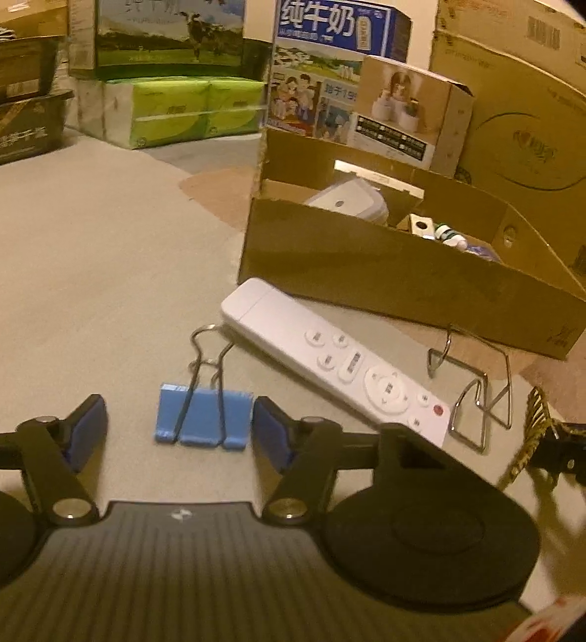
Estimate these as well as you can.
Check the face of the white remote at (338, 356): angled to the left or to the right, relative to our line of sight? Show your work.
Normal (right, down, forward): (0.30, -0.65, -0.69)
Result: to the right
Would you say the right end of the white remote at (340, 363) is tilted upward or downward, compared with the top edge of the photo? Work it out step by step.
Ends: right (449, 432); left (226, 295)
Result: downward
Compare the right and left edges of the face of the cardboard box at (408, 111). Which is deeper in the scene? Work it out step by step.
Normal (right, down, forward): (-0.67, 0.35, -0.66)
Result: the left edge
